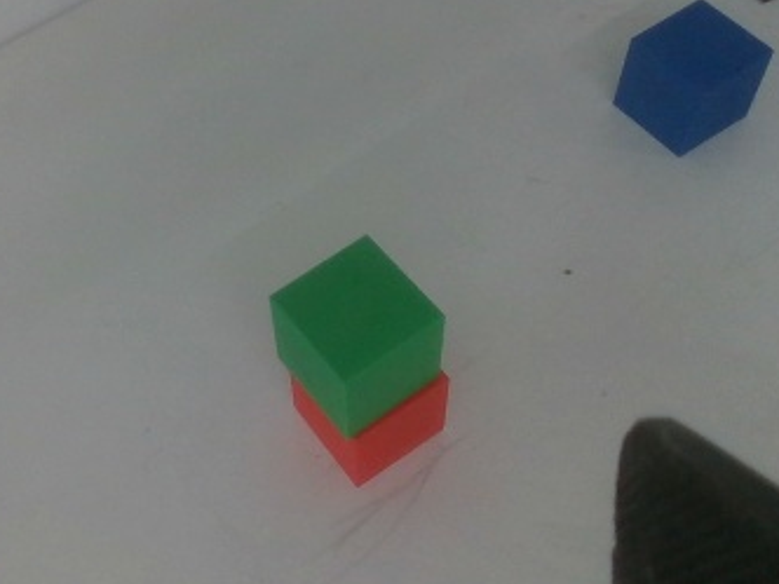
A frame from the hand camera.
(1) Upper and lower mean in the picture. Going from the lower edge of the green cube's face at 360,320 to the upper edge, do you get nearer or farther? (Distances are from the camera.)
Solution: farther
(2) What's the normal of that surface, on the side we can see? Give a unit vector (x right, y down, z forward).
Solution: [0.01, -0.48, -0.87]
